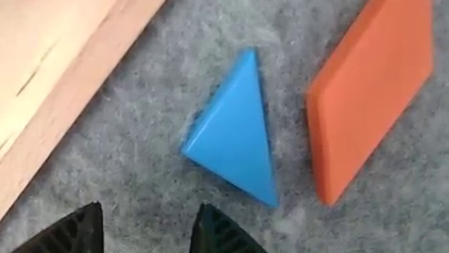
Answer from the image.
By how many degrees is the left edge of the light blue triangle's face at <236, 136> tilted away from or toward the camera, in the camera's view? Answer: Toward by 16°.
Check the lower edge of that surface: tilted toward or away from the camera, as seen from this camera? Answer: Away.
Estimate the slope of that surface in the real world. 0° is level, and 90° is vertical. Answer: 2°.
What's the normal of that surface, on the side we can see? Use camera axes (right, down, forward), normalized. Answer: x=0.24, y=0.23, z=-0.94
